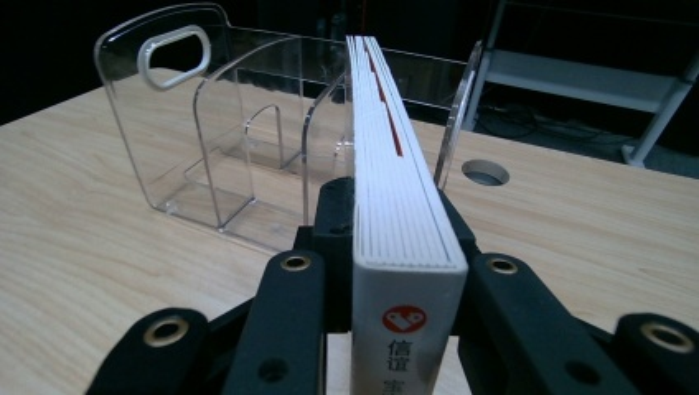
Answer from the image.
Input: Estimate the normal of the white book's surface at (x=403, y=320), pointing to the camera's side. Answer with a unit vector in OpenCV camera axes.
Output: [0.00, 0.52, -0.85]
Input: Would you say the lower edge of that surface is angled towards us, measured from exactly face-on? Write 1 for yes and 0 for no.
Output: 0
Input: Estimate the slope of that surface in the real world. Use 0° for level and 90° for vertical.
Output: 82 deg
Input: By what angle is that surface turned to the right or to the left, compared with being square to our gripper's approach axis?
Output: 1 deg left
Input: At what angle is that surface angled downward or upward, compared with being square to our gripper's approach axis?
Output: 13 deg down
